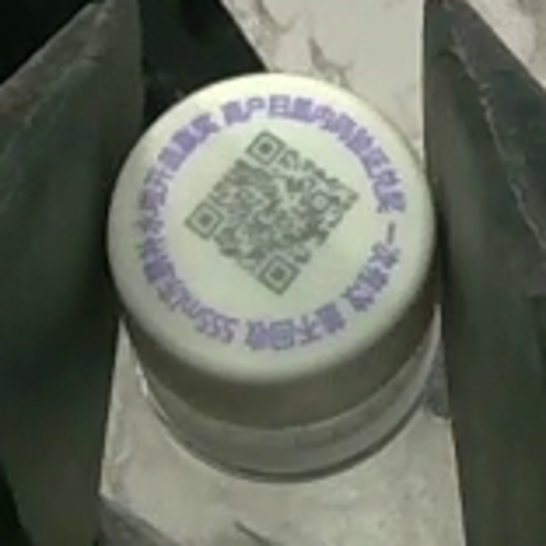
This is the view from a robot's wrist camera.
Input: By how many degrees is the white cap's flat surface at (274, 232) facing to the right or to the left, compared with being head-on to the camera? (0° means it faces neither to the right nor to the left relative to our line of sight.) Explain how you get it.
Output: Normal (right, down, forward): (-0.09, -0.26, -0.96)
Result: To the left by 5 degrees.
